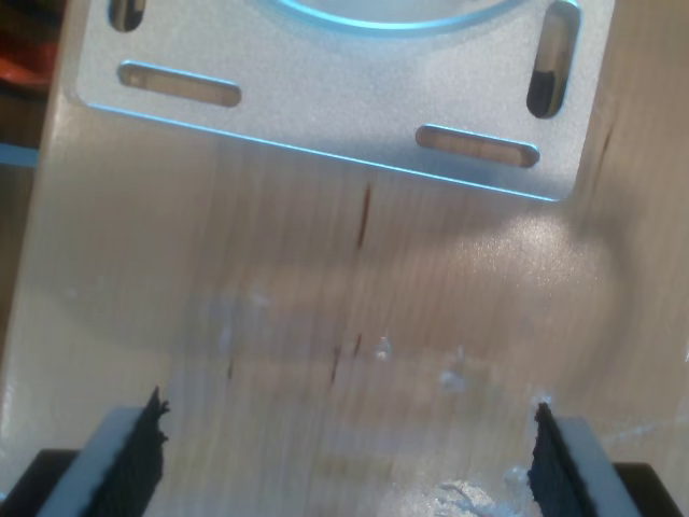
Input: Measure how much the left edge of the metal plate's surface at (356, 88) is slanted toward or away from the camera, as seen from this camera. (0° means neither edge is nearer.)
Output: 1 deg toward the camera.
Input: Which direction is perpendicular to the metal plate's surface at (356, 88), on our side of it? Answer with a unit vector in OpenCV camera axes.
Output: [0.00, 0.11, -0.99]
